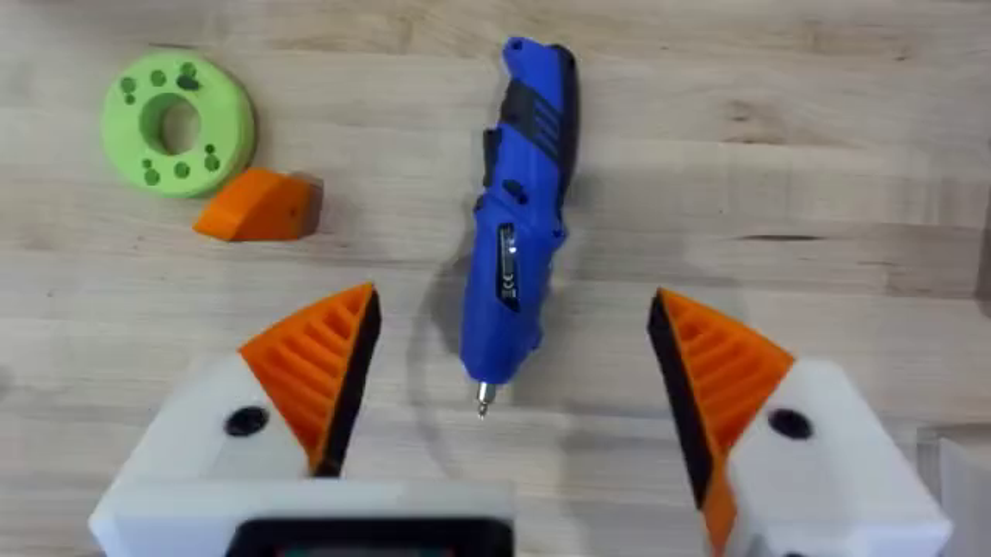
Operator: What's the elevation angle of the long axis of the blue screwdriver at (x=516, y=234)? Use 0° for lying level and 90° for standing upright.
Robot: 3°
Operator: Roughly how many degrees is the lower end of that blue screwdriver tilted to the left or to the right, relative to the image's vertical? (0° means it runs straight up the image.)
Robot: 10° to the left
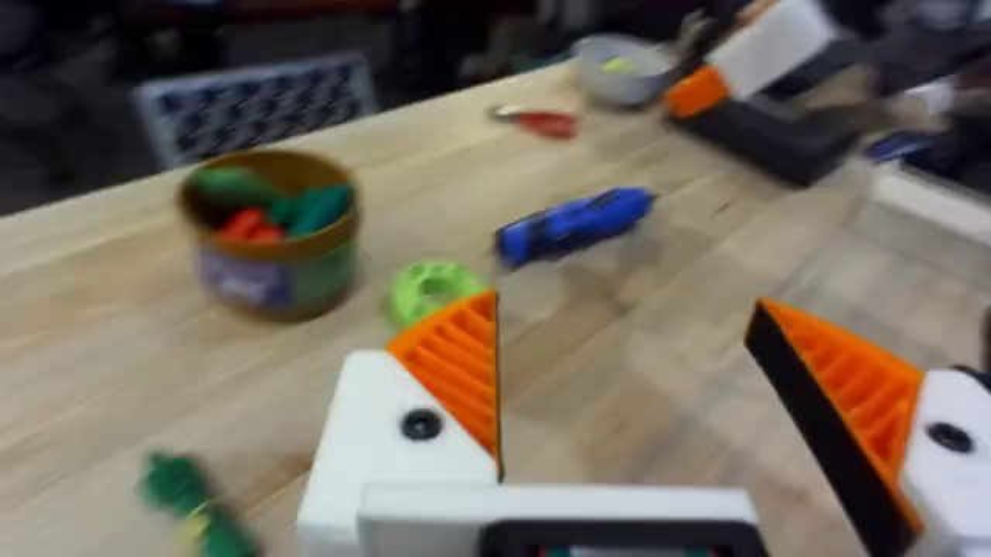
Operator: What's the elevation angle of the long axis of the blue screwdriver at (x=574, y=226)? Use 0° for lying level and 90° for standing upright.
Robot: 3°
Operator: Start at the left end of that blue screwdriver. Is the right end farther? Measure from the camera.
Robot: Yes
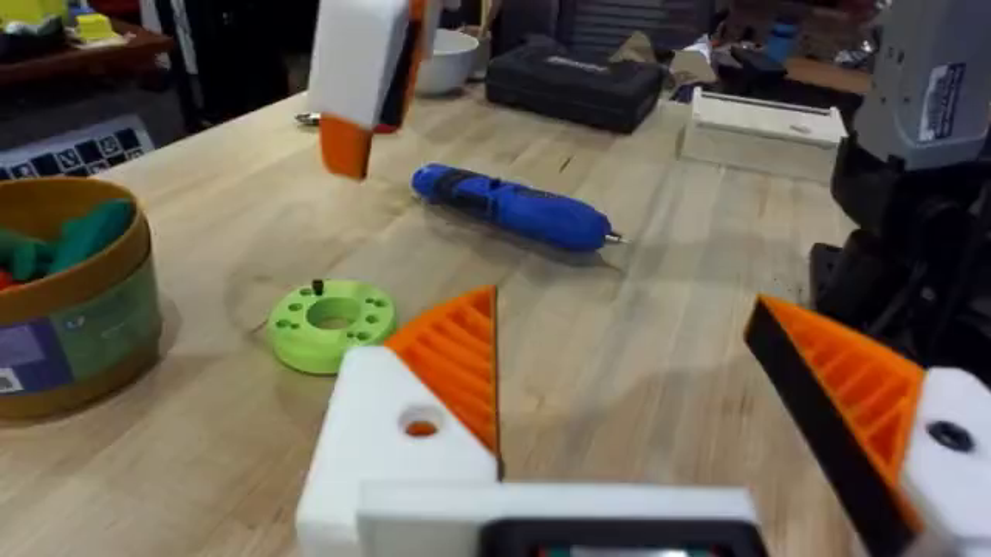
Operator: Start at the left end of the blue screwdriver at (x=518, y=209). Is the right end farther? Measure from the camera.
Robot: No
